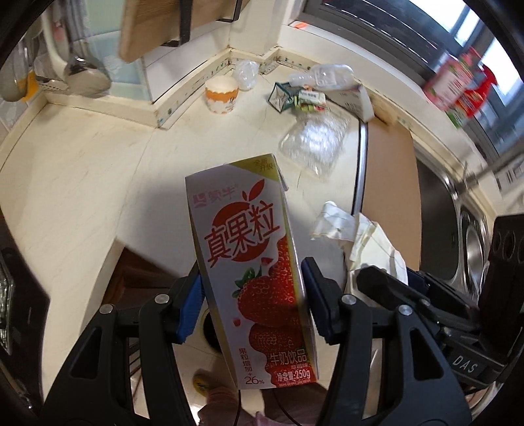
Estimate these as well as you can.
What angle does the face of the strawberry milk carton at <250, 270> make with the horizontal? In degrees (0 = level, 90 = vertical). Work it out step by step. Normal (right, down, forward): (-0.09, -0.17, -0.98)
Up: (0.19, -0.37, -0.91)
Result: 20 degrees
